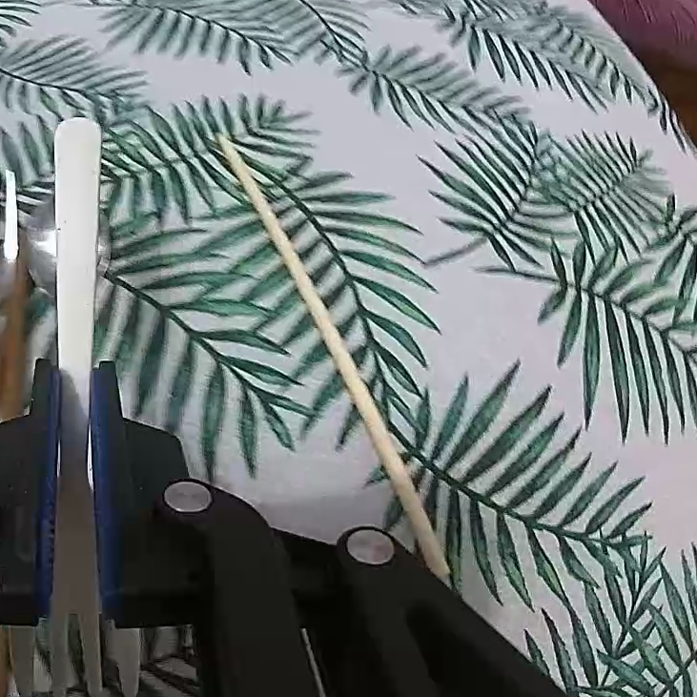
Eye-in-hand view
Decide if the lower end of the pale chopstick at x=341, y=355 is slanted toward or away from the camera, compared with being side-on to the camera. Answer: toward
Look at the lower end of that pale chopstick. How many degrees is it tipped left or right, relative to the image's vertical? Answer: 27° right
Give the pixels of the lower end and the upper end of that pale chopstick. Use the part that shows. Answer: x=441, y=582 and x=218, y=135
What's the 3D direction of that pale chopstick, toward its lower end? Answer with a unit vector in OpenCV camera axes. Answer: (0.44, 0.81, -0.38)
